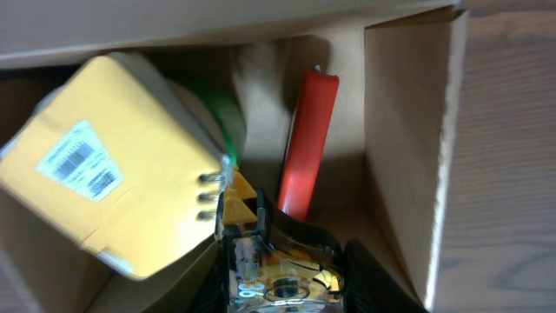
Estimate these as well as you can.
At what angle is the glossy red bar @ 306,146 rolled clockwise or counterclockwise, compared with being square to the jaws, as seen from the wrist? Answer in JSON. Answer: {"direction": "CW", "degrees": 11}
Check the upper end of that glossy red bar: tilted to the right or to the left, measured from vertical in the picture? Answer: Right
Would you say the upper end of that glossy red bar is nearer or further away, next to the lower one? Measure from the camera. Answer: Nearer
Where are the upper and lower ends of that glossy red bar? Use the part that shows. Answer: 323,73 and 289,217
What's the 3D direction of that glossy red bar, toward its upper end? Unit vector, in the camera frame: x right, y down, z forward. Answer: [0.19, -0.94, -0.27]
